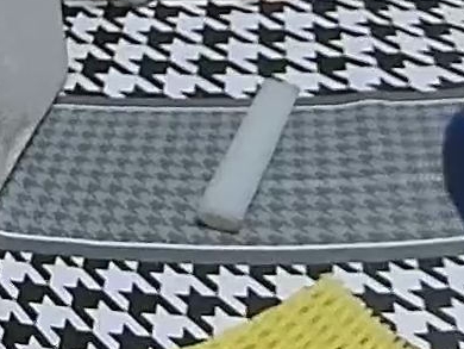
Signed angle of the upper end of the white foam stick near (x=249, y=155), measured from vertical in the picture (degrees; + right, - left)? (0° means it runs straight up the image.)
26
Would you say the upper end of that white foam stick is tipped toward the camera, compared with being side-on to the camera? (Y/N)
N
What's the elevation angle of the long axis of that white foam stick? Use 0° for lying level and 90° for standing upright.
1°
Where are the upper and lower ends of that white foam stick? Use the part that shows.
(x=284, y=81) and (x=212, y=228)
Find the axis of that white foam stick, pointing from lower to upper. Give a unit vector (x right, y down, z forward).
[0.32, -0.64, 0.70]
